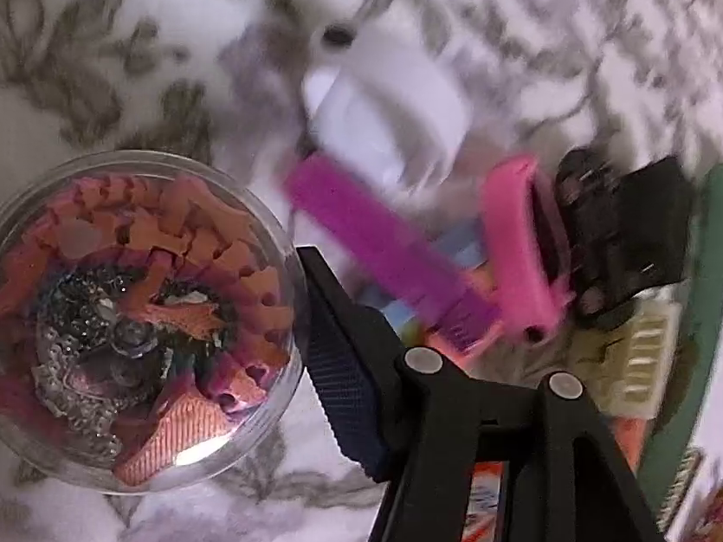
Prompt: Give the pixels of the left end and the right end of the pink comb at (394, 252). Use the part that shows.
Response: (299, 161) and (485, 344)

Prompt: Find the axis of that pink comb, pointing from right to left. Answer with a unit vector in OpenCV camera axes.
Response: (-0.71, -0.70, 0.09)

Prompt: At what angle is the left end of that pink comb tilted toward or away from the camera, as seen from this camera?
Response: away from the camera by 4 degrees

